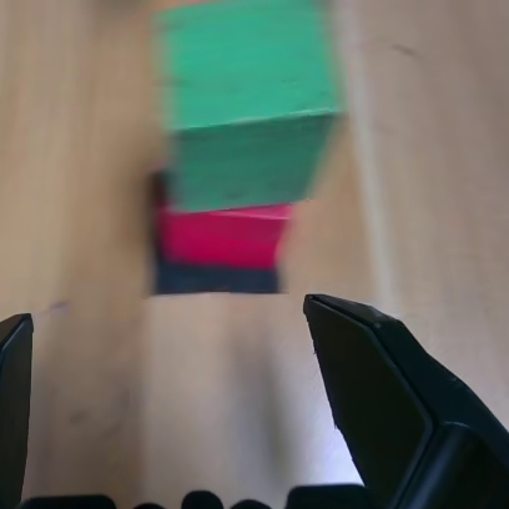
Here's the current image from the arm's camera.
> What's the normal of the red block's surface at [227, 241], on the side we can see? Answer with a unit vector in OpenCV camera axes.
(-0.06, 0.91, -0.41)
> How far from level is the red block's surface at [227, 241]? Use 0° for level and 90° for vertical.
89°
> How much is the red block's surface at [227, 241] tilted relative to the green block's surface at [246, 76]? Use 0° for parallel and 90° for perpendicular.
88°
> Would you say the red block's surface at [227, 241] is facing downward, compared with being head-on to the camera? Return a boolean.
true
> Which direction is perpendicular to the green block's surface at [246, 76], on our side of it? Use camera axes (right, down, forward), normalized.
(0.10, -0.43, -0.90)
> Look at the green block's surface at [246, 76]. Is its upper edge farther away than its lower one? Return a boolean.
true
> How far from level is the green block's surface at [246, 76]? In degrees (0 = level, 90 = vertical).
0°
